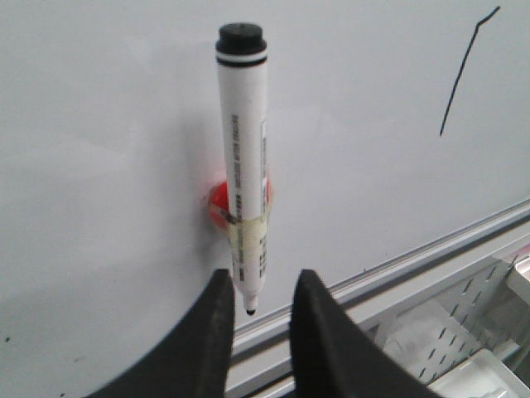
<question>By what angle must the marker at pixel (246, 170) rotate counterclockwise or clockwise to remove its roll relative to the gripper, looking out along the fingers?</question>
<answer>Turn it clockwise by 3°</answer>
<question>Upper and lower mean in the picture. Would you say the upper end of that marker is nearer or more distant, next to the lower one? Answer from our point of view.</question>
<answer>Nearer</answer>
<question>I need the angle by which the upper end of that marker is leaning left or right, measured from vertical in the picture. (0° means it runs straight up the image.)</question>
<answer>Left by 2°</answer>
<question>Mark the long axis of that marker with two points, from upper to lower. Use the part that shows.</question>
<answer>(240, 23) and (252, 314)</answer>
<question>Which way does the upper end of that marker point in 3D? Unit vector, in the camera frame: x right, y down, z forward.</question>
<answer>(-0.01, -0.81, -0.59)</answer>
